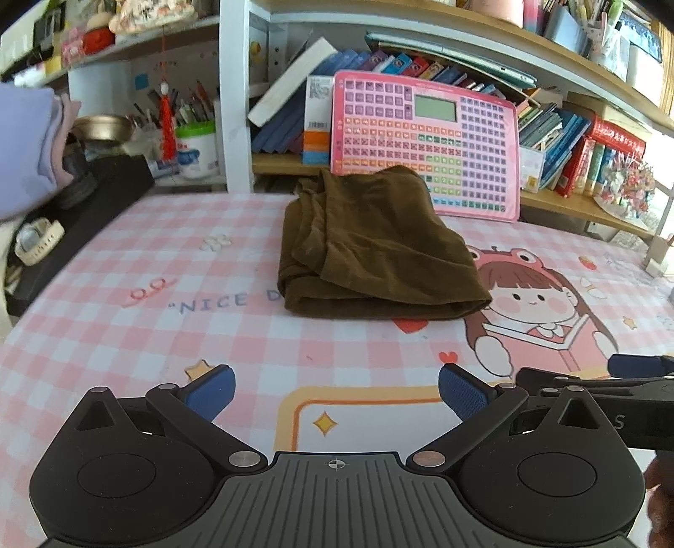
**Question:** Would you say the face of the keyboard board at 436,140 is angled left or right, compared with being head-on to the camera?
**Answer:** right

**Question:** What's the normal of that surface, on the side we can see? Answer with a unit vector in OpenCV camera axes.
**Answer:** (0.08, 0.17, -0.98)

